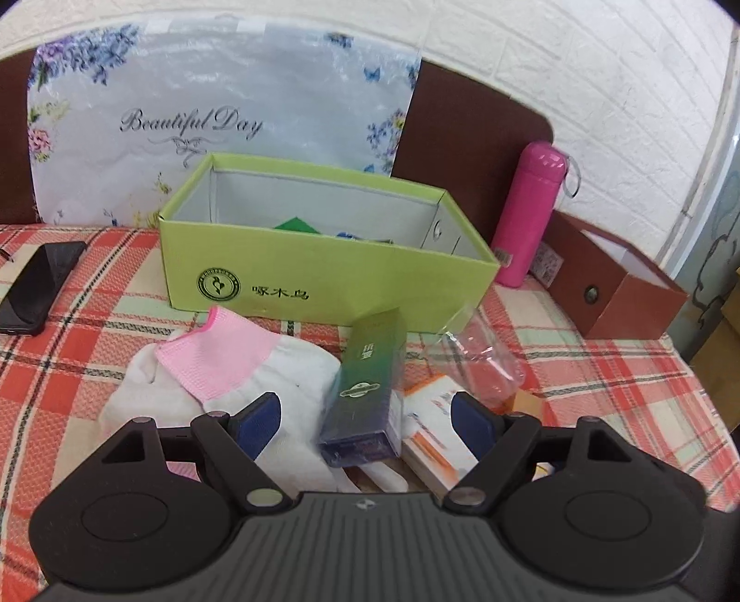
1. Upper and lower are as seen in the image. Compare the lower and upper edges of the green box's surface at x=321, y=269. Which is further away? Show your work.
Normal (right, down, forward): (0.13, 0.67, -0.73)
Result: the lower edge
